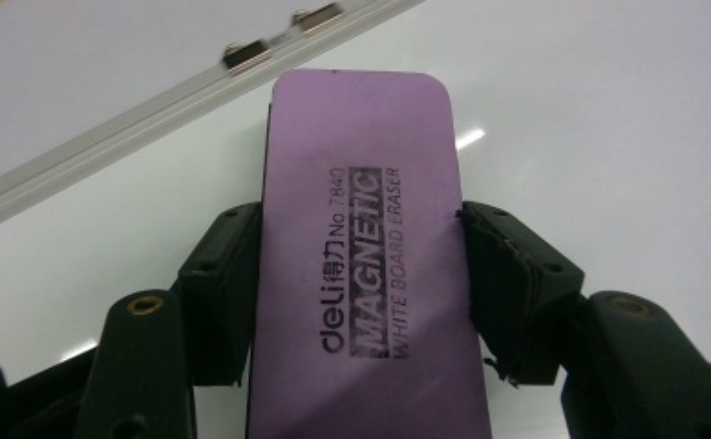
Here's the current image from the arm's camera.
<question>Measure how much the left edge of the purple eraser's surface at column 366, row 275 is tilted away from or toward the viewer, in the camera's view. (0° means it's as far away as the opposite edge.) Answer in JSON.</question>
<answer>{"direction": "toward", "degrees": 7}</answer>
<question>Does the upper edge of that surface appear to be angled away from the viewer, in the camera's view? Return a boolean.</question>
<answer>true</answer>
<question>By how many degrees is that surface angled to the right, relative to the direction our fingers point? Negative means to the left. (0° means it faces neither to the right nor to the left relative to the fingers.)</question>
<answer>1</answer>
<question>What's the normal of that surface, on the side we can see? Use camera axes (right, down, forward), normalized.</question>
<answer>[0.09, -0.38, -0.92]</answer>
